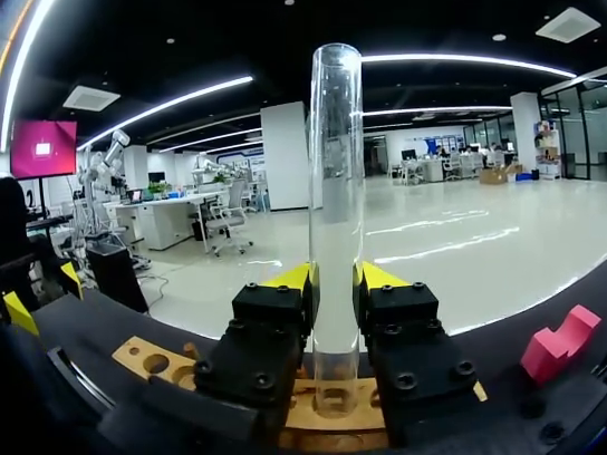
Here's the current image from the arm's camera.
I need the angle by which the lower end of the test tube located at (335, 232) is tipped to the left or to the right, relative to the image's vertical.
0°

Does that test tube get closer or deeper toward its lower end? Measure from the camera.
deeper

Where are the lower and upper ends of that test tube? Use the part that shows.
(336, 416) and (338, 43)

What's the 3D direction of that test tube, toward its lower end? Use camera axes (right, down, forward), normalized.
x=0.00, y=0.99, z=0.13

